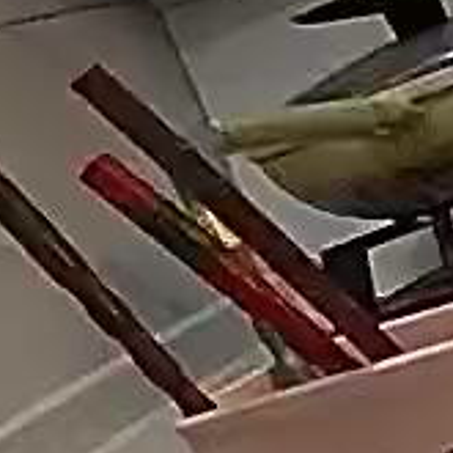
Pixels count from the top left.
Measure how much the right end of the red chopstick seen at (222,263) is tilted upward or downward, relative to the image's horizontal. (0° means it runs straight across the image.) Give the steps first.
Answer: Ends: right (352,372); left (90,158)
Result: down by 39 degrees
